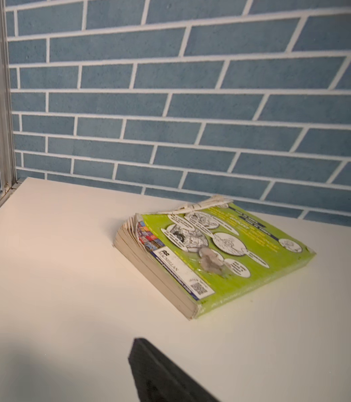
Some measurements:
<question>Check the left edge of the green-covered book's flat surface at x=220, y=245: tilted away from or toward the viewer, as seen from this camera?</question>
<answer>toward</answer>
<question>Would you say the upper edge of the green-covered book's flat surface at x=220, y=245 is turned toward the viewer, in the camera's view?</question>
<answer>no</answer>
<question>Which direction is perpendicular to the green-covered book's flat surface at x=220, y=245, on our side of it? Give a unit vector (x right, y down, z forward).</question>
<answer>[0.38, -0.77, -0.51]</answer>
